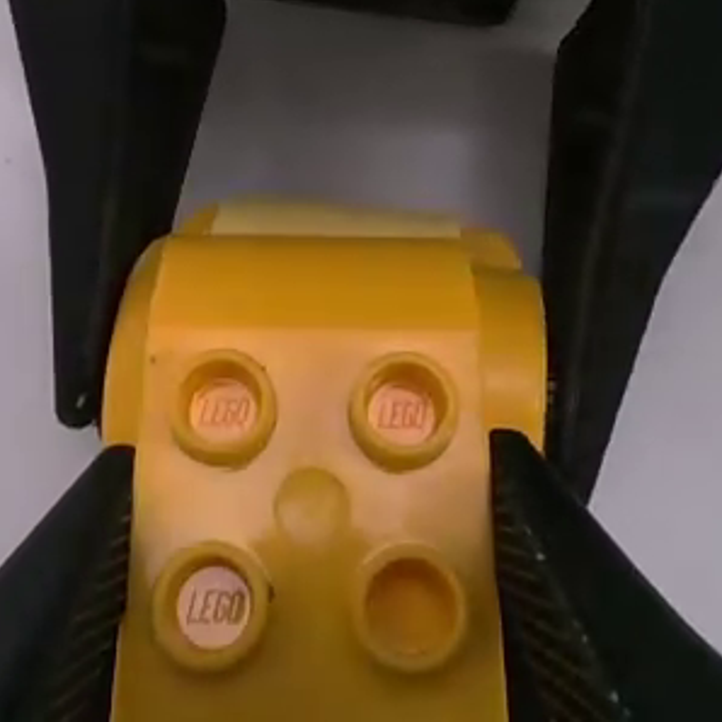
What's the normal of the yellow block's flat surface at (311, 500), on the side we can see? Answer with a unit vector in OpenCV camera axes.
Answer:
(0.02, -0.27, -0.96)
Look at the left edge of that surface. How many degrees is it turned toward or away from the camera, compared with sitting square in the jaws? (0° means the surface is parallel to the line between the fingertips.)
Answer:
1° away
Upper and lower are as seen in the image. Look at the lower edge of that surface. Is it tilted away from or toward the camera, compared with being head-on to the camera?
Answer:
toward
